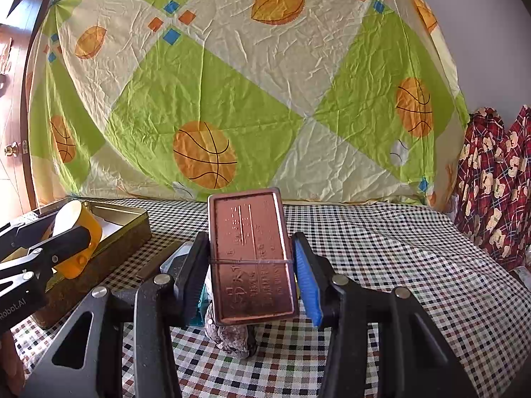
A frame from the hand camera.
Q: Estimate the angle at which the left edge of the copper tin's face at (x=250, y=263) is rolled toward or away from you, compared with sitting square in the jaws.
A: away by 4 degrees
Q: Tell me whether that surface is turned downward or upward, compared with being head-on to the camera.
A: up
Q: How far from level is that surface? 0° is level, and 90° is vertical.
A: 44 degrees
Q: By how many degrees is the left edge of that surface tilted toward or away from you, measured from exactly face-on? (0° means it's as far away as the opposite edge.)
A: away by 3 degrees
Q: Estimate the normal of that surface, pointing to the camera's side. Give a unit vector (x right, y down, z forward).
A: [0.00, -0.45, -0.89]
